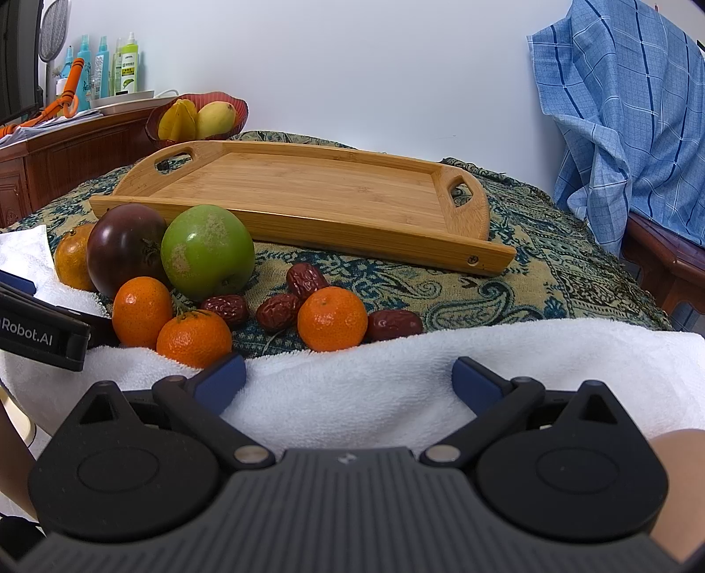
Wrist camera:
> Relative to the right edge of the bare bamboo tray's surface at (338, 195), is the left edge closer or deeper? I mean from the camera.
Closer
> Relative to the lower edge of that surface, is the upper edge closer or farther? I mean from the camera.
Farther
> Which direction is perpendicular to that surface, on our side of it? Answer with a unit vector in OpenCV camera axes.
[0.09, -0.82, -0.57]
